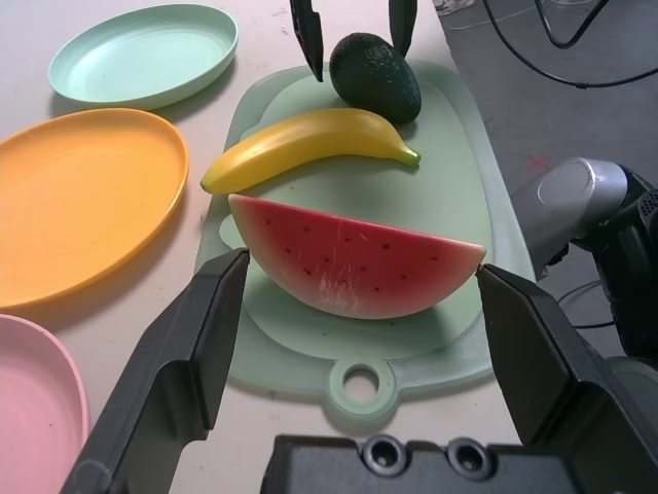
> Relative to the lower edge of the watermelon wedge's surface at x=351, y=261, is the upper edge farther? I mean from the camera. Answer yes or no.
No.
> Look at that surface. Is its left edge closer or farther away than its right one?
Farther away.
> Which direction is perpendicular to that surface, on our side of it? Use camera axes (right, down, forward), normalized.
[-0.27, 0.50, -0.82]
